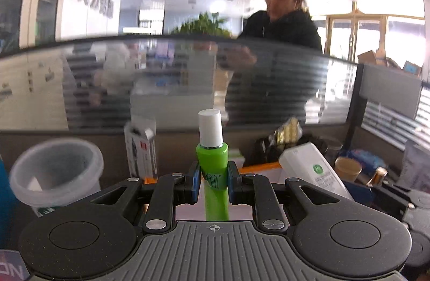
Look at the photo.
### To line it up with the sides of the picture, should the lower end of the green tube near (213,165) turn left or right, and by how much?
turn it left by 5°

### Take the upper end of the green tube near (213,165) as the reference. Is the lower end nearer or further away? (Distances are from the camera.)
further away

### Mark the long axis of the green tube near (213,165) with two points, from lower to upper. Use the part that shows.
(219,221) and (208,109)

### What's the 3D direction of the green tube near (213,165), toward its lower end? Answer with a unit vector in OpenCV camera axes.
x=0.08, y=0.96, z=0.26

